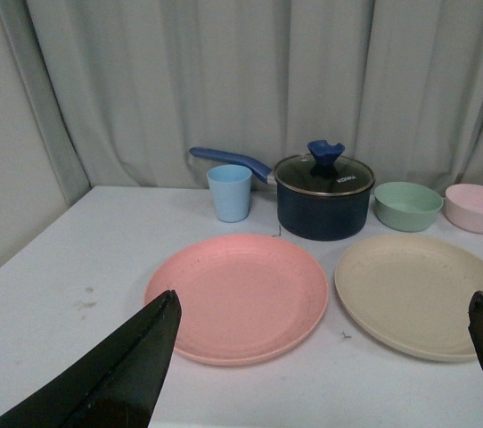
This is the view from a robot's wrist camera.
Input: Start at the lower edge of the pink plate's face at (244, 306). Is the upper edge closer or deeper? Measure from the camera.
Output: Deeper
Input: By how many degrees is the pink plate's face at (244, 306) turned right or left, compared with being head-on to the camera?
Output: Left by 5 degrees
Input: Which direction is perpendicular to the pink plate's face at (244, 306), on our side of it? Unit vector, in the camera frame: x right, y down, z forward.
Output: (-0.06, -0.86, -0.50)
